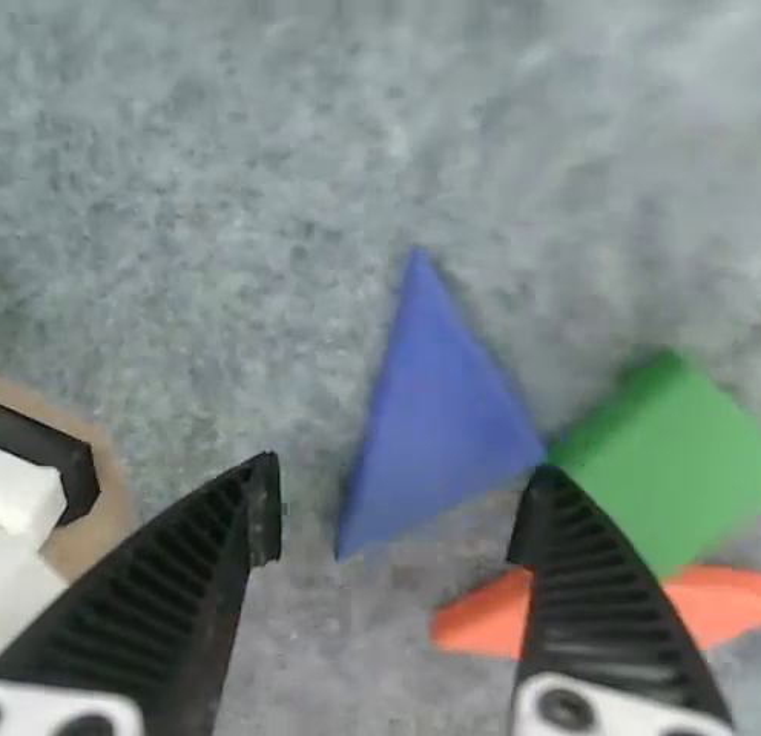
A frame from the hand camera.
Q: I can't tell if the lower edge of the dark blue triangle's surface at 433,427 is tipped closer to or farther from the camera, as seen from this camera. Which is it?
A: farther
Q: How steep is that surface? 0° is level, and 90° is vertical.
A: 2°
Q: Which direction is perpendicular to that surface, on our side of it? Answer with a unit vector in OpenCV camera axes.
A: x=0.03, y=0.41, z=-0.91
